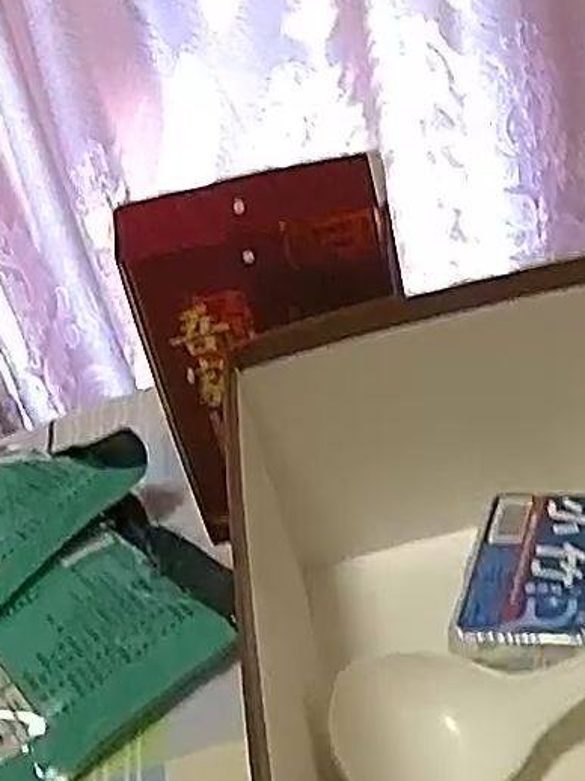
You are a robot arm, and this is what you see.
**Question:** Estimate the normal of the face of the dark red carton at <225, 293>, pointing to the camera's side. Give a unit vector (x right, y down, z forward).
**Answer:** (-0.10, 0.49, -0.87)

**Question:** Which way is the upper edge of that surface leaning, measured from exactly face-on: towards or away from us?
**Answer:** Towards us.

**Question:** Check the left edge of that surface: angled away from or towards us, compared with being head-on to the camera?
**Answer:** Away from us.

